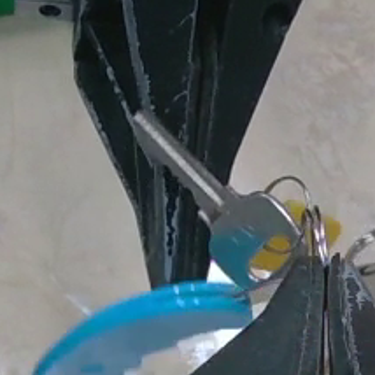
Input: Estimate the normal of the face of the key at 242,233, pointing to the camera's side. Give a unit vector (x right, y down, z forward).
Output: [-0.54, 0.09, -0.84]
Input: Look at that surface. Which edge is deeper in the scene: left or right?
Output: the left edge
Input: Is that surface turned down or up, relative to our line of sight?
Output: down
